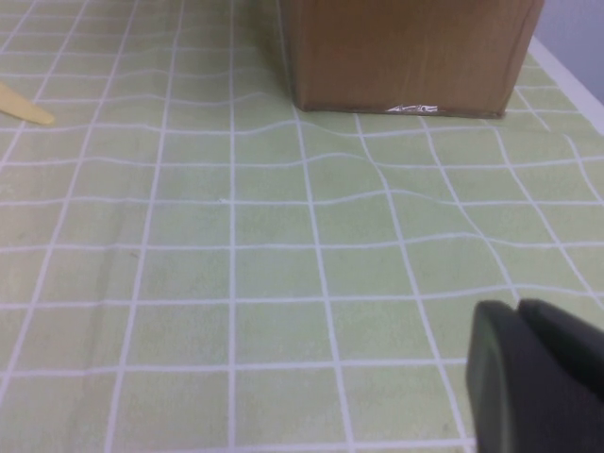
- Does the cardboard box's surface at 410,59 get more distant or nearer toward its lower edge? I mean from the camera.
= more distant
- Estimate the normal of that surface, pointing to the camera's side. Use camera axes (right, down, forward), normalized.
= x=0.04, y=0.66, z=-0.75
